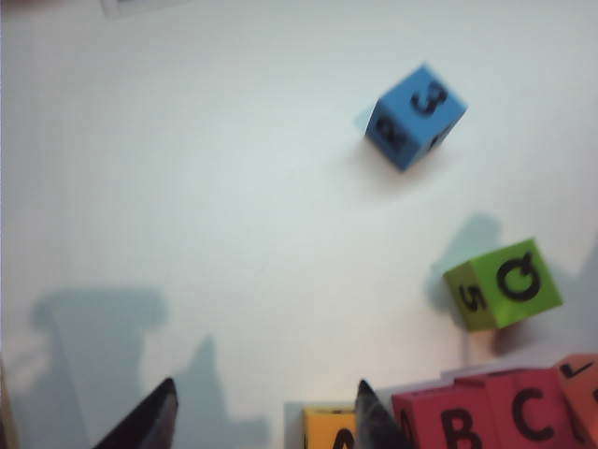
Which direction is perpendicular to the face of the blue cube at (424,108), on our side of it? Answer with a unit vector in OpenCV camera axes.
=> x=0.06, y=-0.25, z=-0.97
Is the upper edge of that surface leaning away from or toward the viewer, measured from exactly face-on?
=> away from the viewer
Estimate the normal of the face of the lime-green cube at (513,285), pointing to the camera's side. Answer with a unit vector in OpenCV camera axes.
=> x=0.05, y=-0.27, z=-0.96
